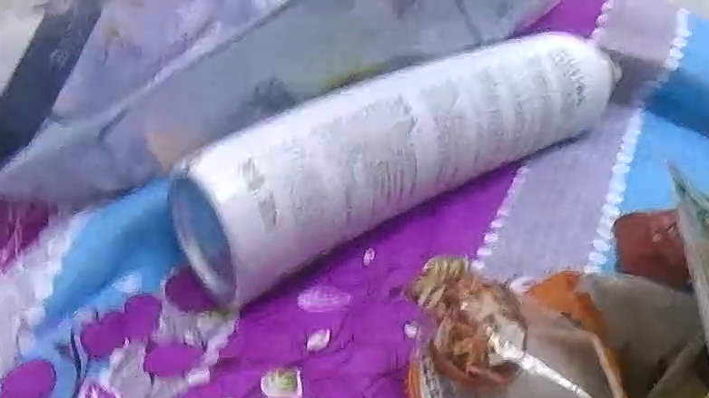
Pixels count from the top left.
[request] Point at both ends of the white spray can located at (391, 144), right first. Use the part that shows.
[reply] (613, 66) and (185, 258)
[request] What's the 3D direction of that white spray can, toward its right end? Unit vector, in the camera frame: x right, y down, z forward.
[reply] [0.77, -0.38, 0.51]
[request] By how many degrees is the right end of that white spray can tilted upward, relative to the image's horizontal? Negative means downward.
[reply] 24
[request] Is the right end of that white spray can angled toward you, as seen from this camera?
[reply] No
